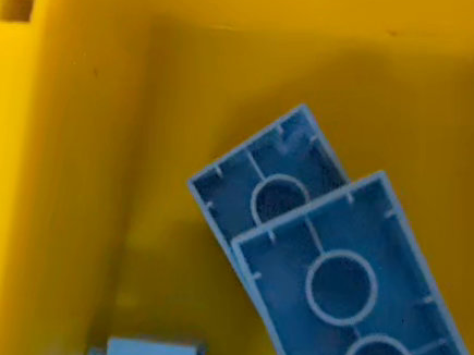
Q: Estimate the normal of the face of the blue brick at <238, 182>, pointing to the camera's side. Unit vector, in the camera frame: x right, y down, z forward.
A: x=-0.05, y=-0.16, z=-0.99
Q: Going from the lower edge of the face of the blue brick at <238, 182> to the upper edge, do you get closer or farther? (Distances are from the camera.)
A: Farther
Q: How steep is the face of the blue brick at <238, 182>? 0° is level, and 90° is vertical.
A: 3 deg
